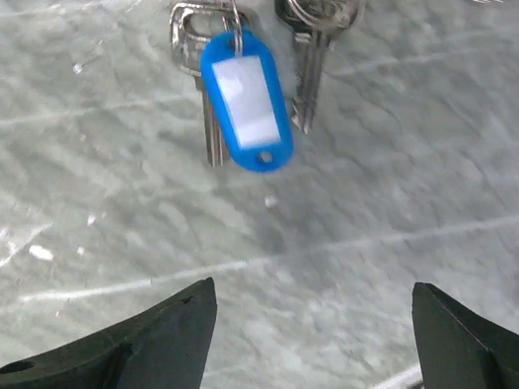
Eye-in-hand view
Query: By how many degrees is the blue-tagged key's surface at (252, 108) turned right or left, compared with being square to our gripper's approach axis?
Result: 7° right
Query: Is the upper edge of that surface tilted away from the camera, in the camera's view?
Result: no
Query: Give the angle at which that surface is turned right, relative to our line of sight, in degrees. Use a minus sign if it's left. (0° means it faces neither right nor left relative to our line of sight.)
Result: -1
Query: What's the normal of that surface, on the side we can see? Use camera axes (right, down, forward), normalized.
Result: (0.00, 0.64, -0.77)
